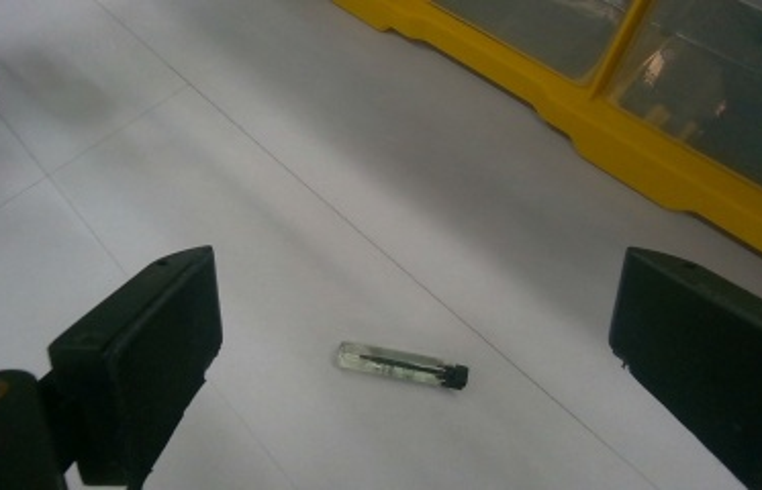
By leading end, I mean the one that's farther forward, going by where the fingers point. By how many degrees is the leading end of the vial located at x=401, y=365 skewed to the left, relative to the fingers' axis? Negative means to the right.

74

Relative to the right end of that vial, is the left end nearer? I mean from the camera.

no

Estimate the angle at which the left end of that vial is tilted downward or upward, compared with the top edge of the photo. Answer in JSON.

{"direction": "up", "degrees": 11}

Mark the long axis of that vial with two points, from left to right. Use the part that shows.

x=337, y=352 and x=467, y=378

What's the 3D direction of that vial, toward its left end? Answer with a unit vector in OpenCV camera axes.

(-0.96, -0.12, 0.23)

